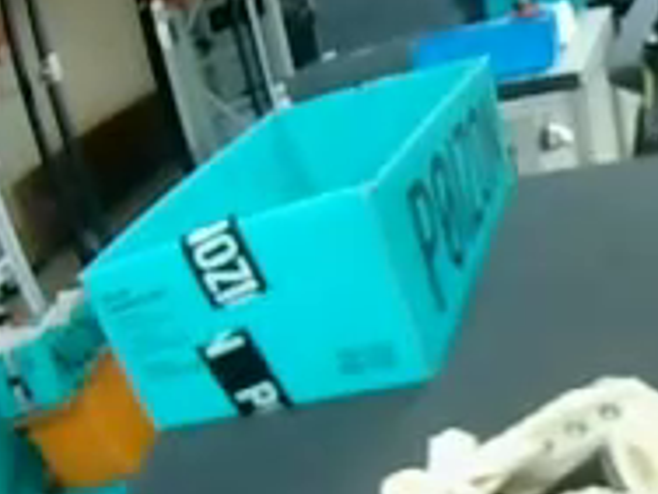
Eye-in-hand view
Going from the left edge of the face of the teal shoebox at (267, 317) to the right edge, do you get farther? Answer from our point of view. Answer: no
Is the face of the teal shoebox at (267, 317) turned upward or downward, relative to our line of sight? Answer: downward
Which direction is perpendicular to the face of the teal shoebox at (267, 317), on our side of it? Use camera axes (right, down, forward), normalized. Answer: [-0.33, 0.44, -0.84]
